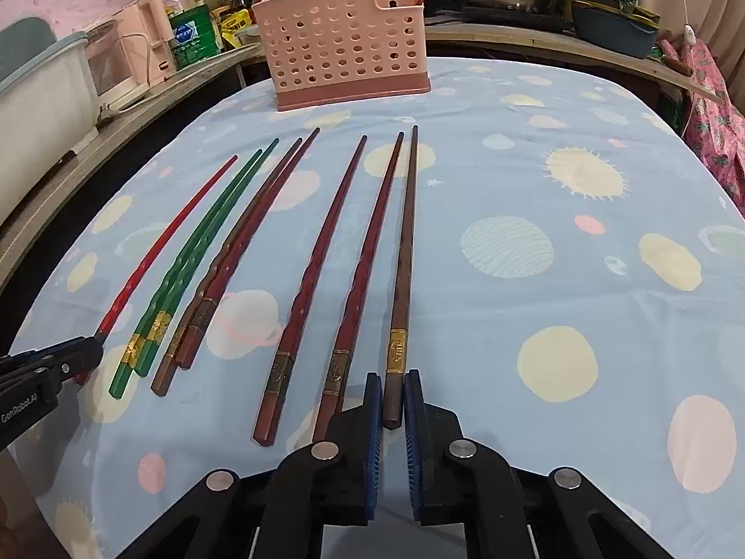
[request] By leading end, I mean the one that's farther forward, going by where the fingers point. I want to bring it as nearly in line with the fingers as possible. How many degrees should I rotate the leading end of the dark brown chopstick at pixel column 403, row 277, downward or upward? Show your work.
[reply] Ends: upper column 415, row 126; lower column 390, row 429
Axis, lower to upper (right, down, forward): (0.12, -0.75, 0.65)
Fingers: (0.06, -0.20, 0.98)
Result: Turn it downward by 38 degrees
